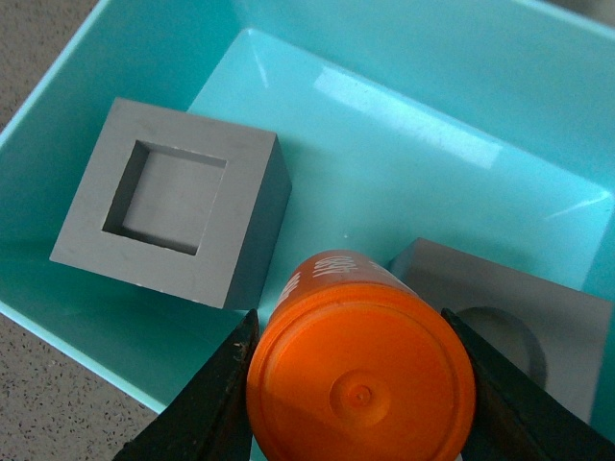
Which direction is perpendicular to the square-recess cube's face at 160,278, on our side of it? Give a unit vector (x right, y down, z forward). [-0.05, -0.22, -0.97]
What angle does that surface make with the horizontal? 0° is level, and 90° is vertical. 2°
